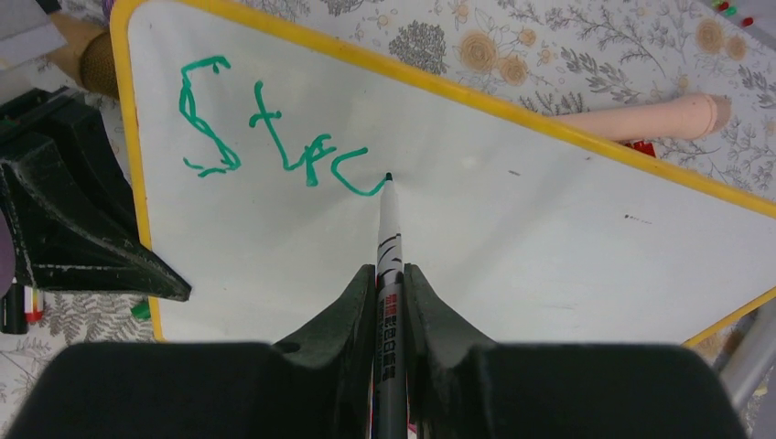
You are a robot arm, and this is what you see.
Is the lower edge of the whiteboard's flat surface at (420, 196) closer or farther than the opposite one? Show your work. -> Normal (right, down, forward): (-0.07, 0.65, -0.75)
Result: Farther.
